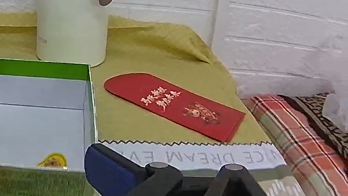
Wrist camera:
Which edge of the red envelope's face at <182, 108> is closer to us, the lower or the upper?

lower

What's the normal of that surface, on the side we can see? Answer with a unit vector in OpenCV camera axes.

(0.19, -0.87, -0.45)

